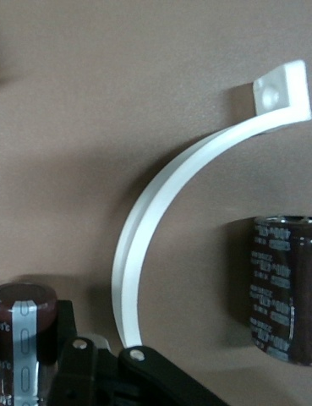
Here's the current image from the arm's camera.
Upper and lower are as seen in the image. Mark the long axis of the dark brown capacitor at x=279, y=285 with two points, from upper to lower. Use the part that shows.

x=281, y=215 and x=277, y=359

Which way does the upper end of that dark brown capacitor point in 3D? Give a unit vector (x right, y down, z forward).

x=-0.01, y=-0.99, z=-0.11

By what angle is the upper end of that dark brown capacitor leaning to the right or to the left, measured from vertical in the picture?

right by 2 degrees

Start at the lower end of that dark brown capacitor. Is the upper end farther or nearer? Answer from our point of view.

nearer

